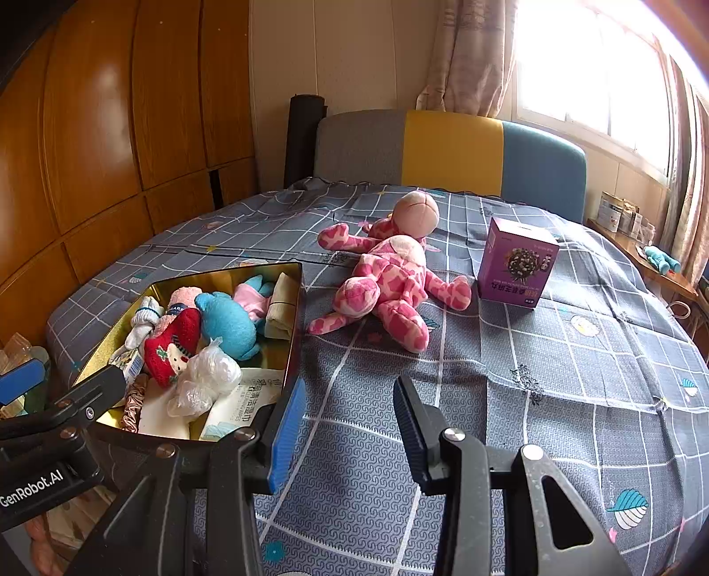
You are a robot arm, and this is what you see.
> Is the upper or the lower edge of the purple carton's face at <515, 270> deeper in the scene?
Lower.
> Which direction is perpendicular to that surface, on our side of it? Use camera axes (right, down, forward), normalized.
[-0.28, 0.54, -0.79]
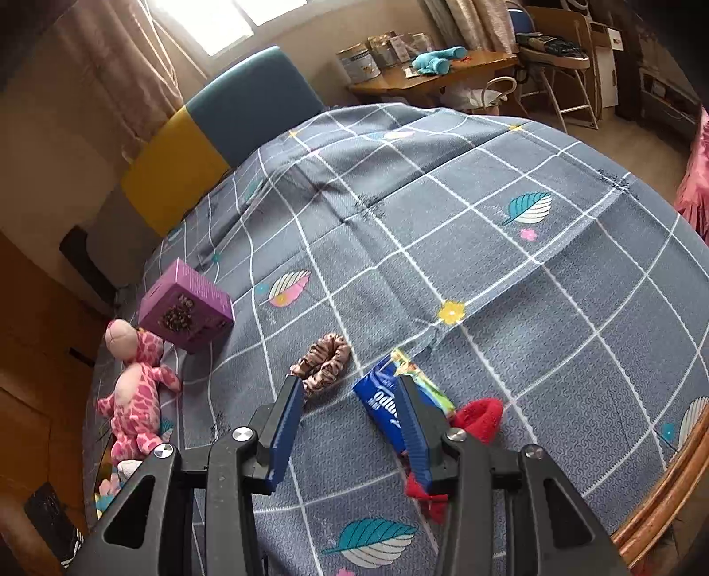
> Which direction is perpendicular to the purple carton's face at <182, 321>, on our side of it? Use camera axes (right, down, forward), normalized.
[0.43, 0.62, -0.65]
